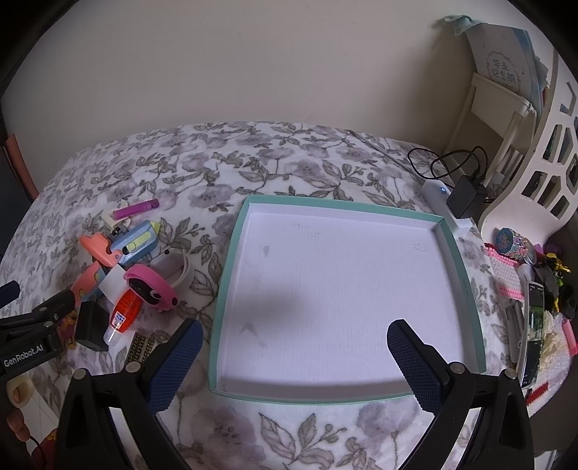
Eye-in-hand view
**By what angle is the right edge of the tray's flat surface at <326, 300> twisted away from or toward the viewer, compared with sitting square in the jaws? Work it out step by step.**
Normal (right, down, forward): x=0.03, y=-0.62, z=-0.78
Line between the fingertips: x=1.00, y=0.00, z=-0.02
Result: 2 degrees away from the viewer.

